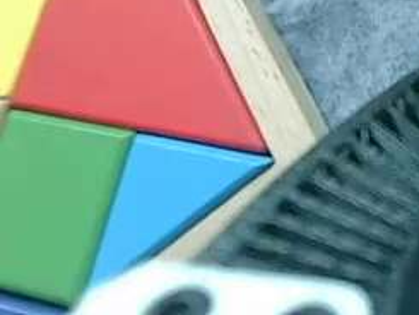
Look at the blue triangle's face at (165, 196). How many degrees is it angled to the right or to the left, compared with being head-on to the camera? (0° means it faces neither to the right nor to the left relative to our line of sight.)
To the left by 38°.
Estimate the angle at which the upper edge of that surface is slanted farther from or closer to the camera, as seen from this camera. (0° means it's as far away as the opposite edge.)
Farther from the camera by 4°.
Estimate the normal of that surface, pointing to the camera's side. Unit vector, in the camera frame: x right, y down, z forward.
[-0.58, -0.09, -0.81]
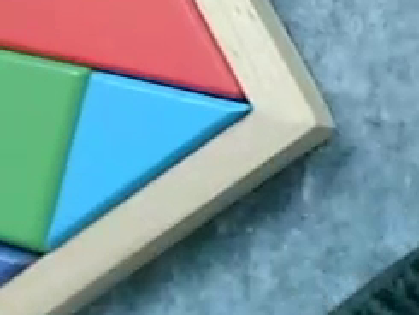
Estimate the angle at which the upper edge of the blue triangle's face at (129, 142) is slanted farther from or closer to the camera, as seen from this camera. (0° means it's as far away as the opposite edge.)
Farther from the camera by 5°.
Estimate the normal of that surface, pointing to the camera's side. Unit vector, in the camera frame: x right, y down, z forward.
[-0.57, -0.05, -0.82]
